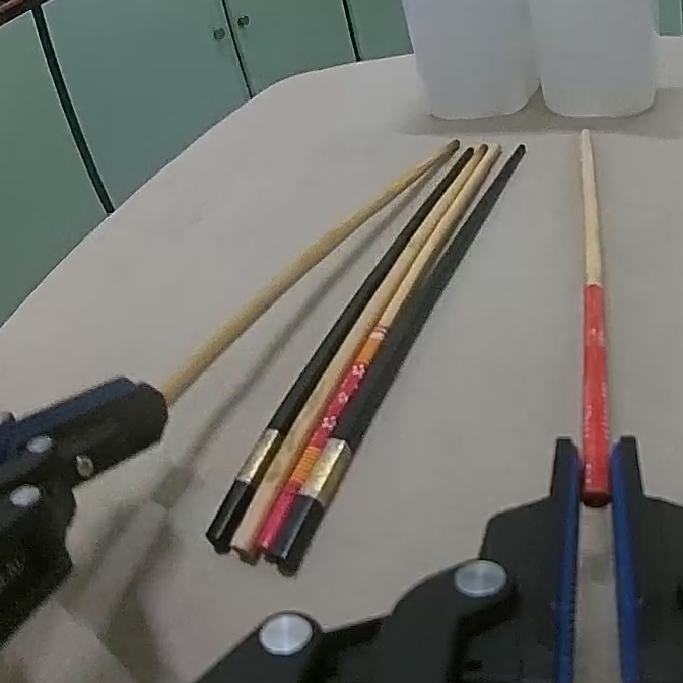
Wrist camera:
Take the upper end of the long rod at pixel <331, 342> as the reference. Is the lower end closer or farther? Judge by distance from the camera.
closer
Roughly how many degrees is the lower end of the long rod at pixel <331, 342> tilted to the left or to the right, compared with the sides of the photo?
to the left by 33°
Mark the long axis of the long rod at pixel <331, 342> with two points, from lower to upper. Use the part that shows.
<211, 545> and <470, 149>
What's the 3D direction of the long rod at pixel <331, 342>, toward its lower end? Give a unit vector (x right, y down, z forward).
(-0.44, 0.65, -0.62)
